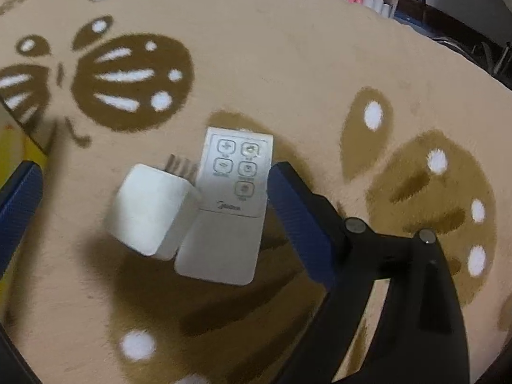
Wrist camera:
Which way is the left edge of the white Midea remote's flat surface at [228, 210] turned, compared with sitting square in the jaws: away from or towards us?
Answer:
away
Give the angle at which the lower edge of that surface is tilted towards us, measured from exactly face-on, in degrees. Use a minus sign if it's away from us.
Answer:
14
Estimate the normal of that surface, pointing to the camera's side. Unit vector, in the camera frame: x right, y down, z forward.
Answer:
(0.16, -0.31, -0.94)
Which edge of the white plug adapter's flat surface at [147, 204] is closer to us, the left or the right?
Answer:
right
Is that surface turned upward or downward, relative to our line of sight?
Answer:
up
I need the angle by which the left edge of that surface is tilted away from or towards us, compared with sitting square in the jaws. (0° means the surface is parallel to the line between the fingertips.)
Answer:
away by 28°
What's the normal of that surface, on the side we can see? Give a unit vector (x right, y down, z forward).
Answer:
(-0.20, -0.36, -0.91)
